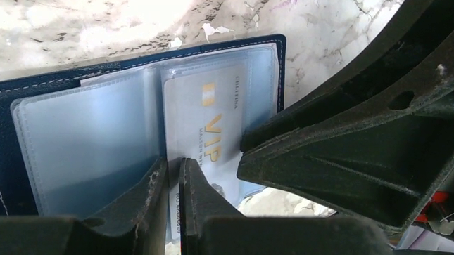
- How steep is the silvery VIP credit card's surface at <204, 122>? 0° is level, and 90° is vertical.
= 1°
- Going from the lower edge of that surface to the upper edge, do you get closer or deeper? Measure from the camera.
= closer
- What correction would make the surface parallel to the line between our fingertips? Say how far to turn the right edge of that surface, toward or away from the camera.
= turn it toward the camera by 36°
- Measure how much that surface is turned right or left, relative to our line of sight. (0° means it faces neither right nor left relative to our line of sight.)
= right by 41°
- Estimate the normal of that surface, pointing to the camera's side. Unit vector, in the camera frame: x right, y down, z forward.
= [0.69, 0.25, -0.68]
